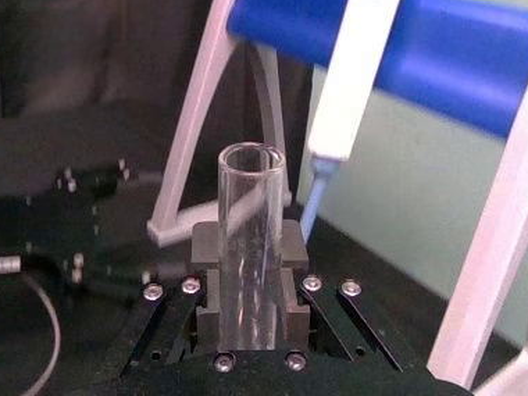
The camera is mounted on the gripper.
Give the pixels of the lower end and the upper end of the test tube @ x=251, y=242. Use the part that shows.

x=247, y=350 and x=254, y=143

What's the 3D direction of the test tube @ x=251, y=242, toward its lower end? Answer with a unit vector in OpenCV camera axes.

x=-0.04, y=0.90, z=0.43

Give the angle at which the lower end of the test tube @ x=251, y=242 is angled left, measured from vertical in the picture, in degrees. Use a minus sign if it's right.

2

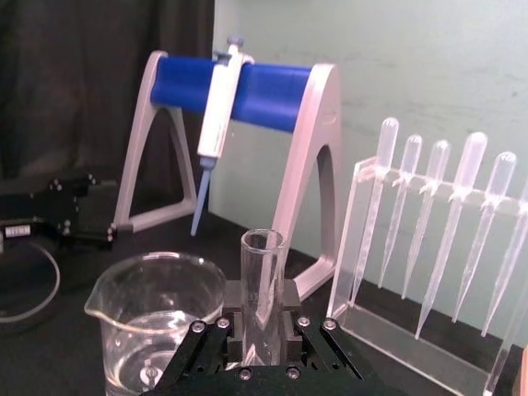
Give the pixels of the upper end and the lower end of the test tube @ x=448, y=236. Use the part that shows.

x=478, y=132 and x=417, y=339

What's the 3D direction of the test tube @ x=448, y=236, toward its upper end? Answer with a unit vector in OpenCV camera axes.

x=0.09, y=-0.91, z=-0.39

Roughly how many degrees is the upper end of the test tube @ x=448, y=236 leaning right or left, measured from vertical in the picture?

16 degrees right

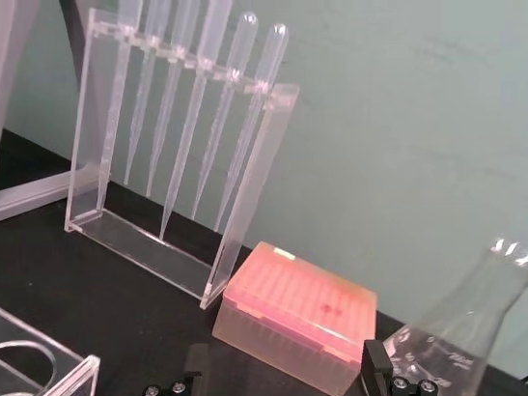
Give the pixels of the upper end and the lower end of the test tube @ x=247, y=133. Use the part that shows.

x=283, y=24 and x=215, y=229

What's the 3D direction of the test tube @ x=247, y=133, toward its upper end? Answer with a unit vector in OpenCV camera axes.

x=0.33, y=-0.84, z=-0.43

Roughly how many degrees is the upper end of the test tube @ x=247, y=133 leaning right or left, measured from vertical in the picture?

18 degrees right

